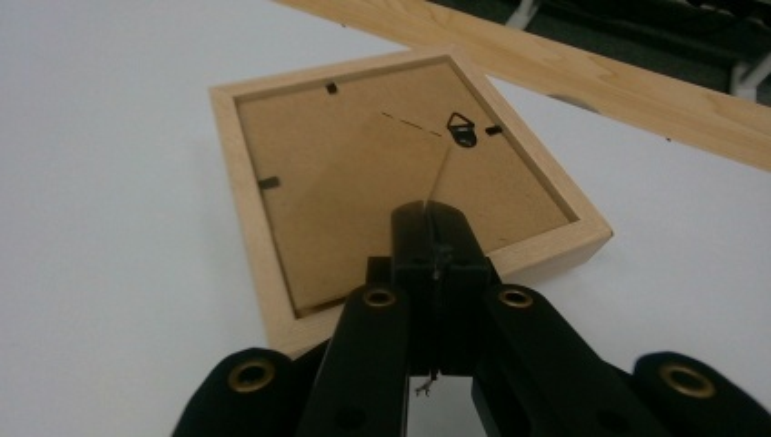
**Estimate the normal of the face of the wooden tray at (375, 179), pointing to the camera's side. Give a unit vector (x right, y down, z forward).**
x=0.08, y=-0.59, z=-0.81

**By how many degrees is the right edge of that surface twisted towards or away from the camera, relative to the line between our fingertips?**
Away by 4°

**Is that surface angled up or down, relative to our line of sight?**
Up

